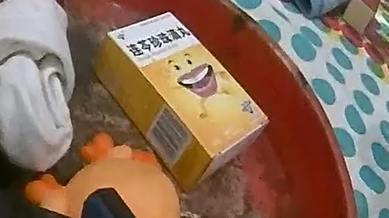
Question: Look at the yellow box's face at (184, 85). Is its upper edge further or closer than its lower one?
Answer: Further

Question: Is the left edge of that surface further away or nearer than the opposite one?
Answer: Nearer

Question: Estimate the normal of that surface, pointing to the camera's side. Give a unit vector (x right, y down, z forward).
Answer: (0.41, -0.61, -0.68)

